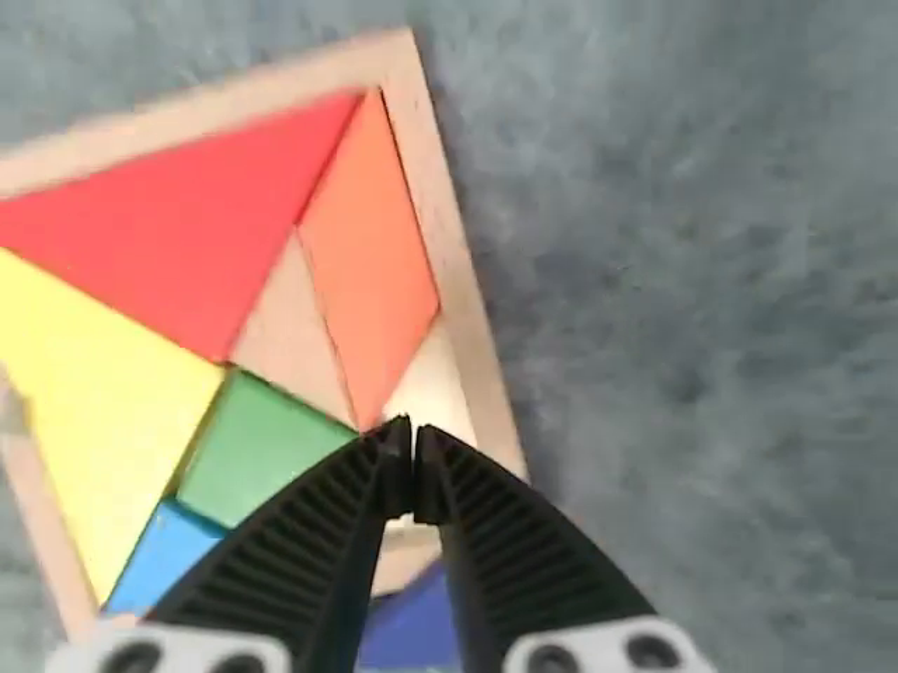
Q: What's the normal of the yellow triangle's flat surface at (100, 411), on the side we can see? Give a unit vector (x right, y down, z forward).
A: (-0.10, 0.15, -0.98)
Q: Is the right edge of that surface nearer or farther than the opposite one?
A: nearer
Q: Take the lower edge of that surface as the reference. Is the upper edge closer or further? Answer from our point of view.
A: closer
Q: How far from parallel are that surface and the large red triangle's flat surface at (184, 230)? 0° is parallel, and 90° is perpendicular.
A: 2°
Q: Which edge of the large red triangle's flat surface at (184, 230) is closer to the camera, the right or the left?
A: the right edge
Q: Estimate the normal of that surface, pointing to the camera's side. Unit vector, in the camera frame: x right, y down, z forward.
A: (-0.08, 0.11, -0.99)
